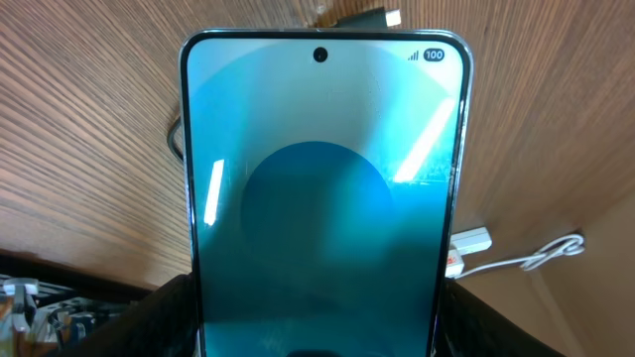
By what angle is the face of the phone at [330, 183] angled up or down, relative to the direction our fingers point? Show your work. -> Normal (right, down, forward): x=-0.02, y=0.33, z=-0.94
Fingers: x=0.00, y=-0.44, z=0.90
Result: 7° up
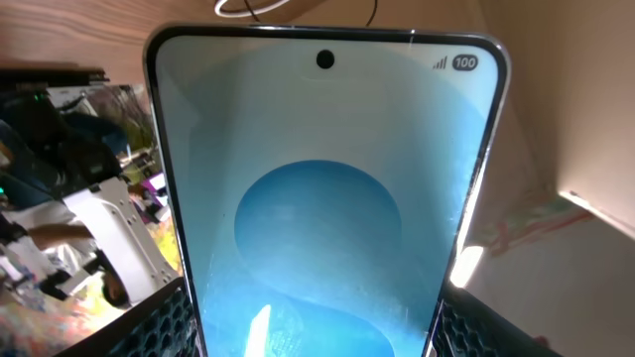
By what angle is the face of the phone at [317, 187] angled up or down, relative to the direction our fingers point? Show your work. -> Normal (right, down, forward): x=-0.03, y=0.43, z=-0.90
Fingers: x=0.00, y=-0.44, z=0.90
Result: 0°
